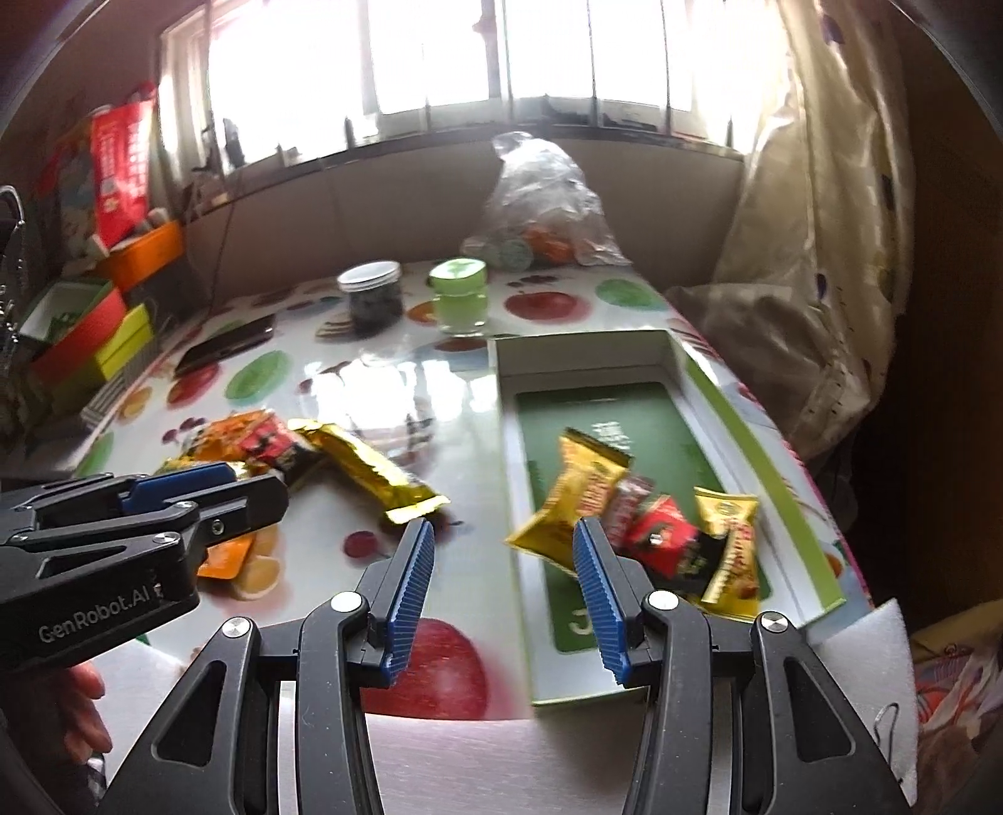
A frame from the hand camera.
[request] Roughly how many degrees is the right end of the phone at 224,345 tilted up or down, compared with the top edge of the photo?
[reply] 24 deg up.
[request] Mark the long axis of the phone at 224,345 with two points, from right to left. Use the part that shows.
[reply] 277,324 and 173,369
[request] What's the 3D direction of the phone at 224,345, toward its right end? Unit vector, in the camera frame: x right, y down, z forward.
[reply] [0.91, -0.30, 0.28]
